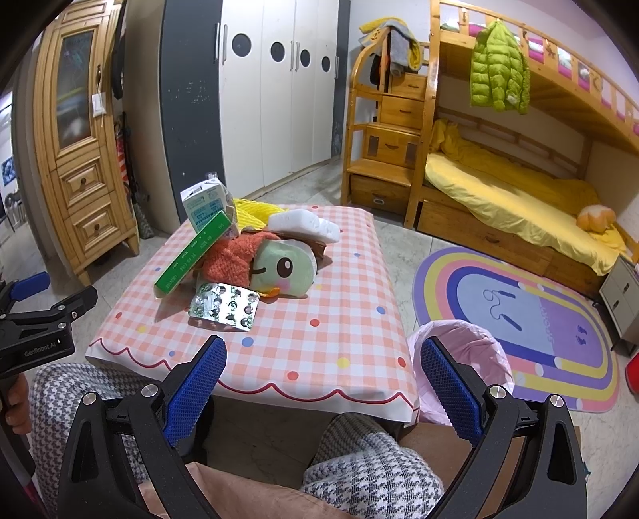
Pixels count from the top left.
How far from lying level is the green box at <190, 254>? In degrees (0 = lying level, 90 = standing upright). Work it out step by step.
Ends: upper <227, 216>; lower <156, 295>
Axis, lower to upper (right, down, forward): (0.69, -0.70, 0.16)
Up: (0.03, -0.80, -0.59)
Result: 29 degrees.
